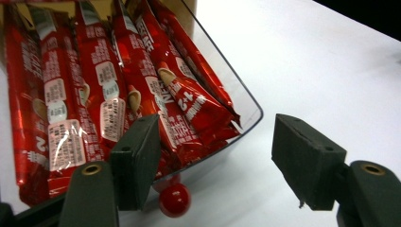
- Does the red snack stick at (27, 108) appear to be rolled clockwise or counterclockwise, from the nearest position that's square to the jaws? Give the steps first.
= Ends: upper (17, 5); lower (36, 204)
Axis, lower to upper (right, down, forward): (-0.43, -0.80, 0.42)
Fingers: (0.00, -0.30, 0.95)
Result: Counterclockwise
